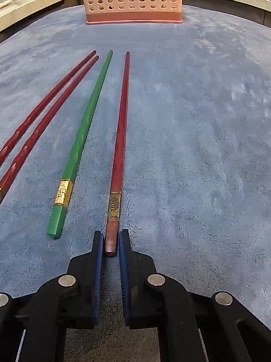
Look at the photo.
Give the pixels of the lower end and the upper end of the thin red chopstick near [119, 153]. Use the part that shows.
[109, 256] and [128, 52]

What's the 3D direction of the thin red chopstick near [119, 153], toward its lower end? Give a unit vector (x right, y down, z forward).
x=-0.03, y=0.84, z=-0.53

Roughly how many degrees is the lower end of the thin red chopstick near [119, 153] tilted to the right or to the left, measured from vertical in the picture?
Left by 5°.

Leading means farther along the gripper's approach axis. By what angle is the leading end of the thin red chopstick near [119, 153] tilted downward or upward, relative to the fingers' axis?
Up by 44°.

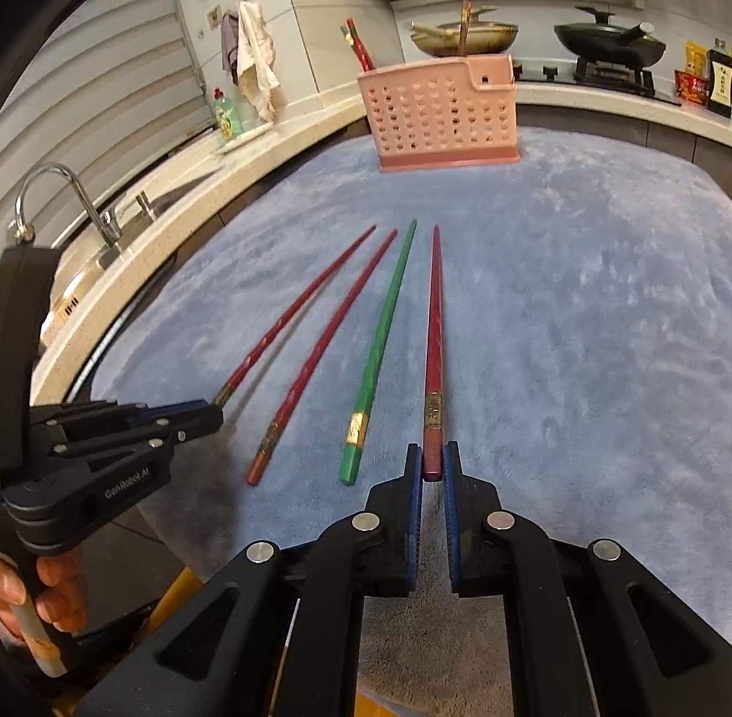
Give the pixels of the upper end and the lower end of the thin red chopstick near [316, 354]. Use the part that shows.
[396, 229] and [250, 485]

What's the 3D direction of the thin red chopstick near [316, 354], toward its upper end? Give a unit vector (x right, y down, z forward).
x=0.39, y=-0.78, z=0.49

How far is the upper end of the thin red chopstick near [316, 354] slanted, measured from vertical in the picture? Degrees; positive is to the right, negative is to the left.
30

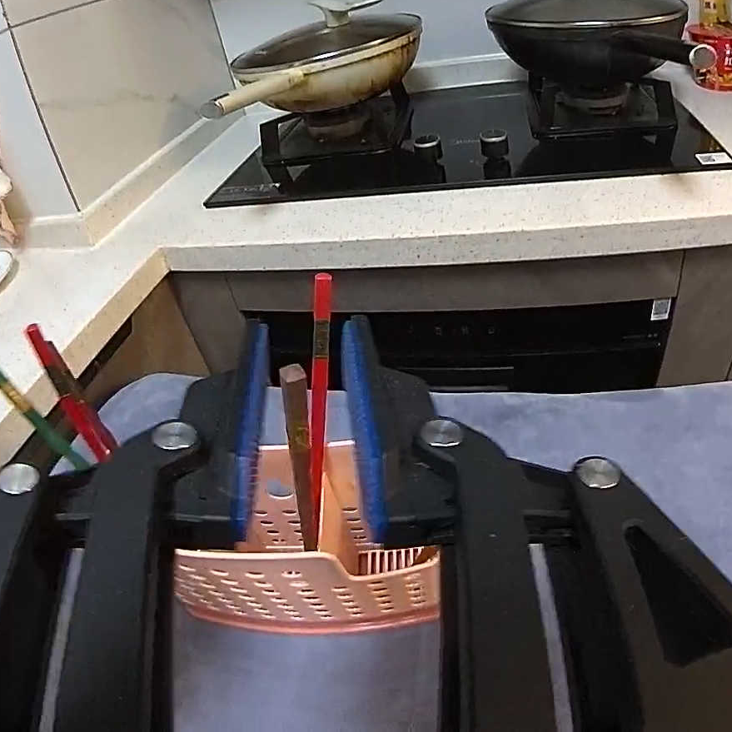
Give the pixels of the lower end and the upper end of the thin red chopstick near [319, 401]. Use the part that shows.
[314, 528] and [323, 272]

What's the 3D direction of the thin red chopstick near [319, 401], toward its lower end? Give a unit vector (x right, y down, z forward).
x=-0.05, y=0.92, z=0.39

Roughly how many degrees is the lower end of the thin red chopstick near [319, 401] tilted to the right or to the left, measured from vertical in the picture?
Left by 2°.

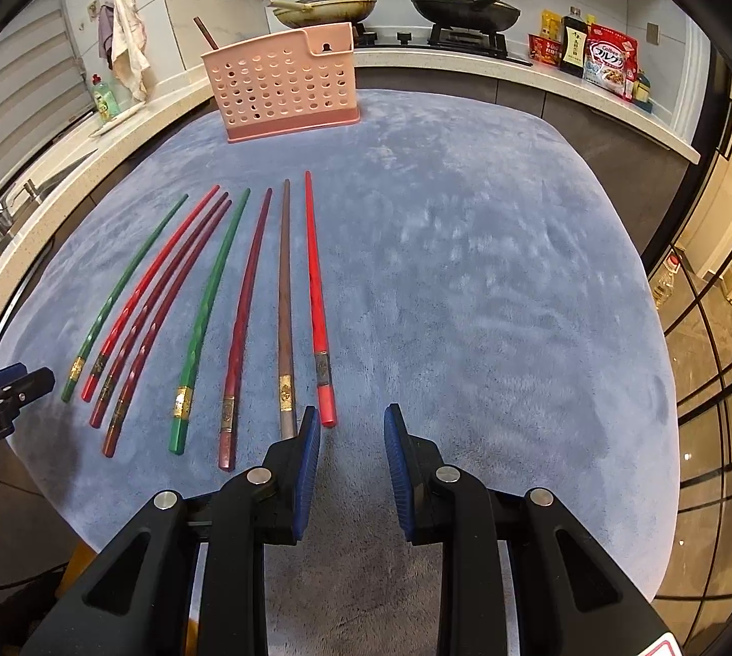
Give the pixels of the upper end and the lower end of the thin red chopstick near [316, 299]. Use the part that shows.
[307, 171] and [329, 427]

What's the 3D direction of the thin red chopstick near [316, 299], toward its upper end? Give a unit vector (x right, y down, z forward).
x=-0.16, y=-0.83, z=0.54

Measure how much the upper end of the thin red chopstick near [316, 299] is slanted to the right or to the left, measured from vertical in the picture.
Left by 5°.

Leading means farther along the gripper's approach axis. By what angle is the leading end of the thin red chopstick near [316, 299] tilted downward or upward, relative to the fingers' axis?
Up by 44°.

